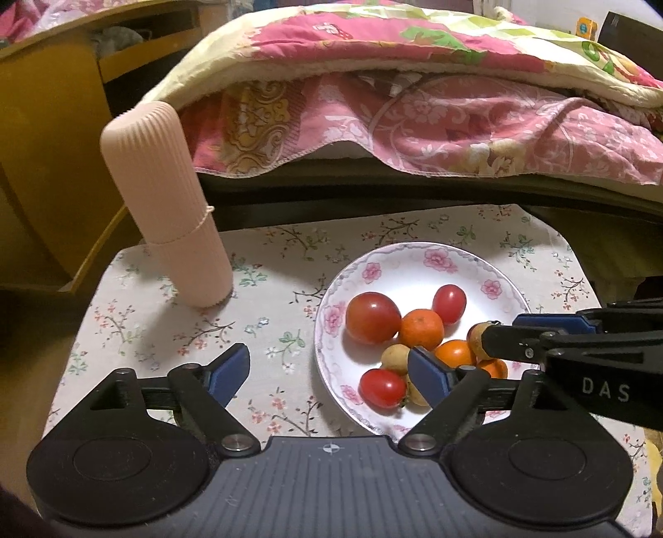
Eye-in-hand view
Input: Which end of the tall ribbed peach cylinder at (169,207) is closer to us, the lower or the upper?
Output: The upper end.
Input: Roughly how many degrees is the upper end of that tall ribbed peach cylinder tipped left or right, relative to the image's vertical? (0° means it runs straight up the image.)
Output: Left by 24 deg.
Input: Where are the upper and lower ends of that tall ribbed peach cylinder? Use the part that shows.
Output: (130,108) and (217,303)
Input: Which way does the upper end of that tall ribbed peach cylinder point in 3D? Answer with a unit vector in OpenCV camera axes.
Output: (-0.04, -0.65, -0.76)
